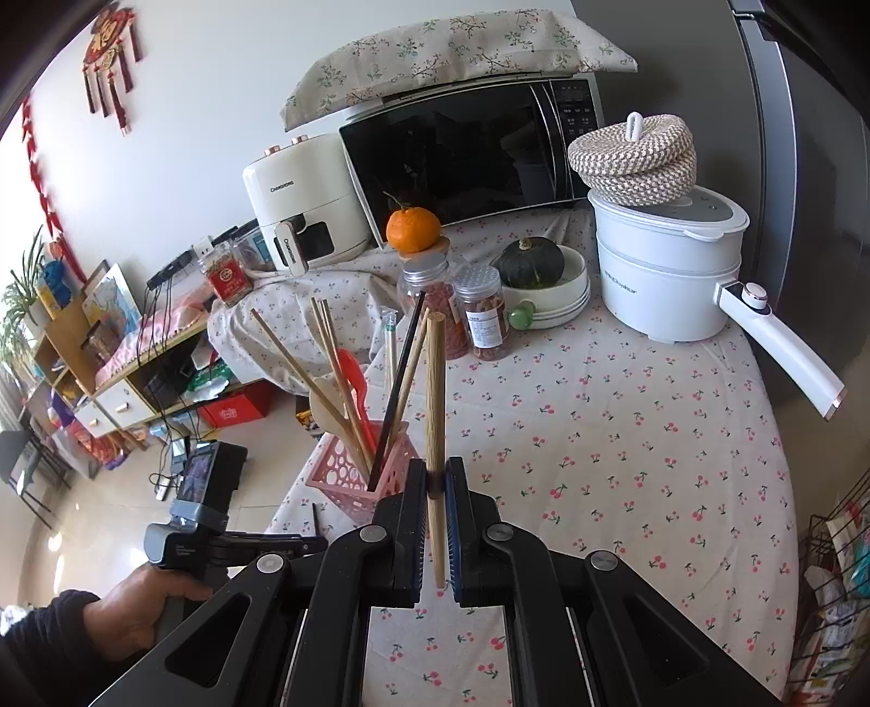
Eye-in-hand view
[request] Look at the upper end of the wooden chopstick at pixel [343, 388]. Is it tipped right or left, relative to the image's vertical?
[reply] Left
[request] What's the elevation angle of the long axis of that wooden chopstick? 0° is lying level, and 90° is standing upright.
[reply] 54°
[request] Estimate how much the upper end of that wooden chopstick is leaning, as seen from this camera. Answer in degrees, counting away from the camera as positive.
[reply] -2
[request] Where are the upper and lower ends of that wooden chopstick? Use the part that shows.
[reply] [316, 296] and [375, 478]
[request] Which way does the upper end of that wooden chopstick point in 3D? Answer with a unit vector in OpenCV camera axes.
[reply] x=-0.29, y=-0.96, z=-0.02
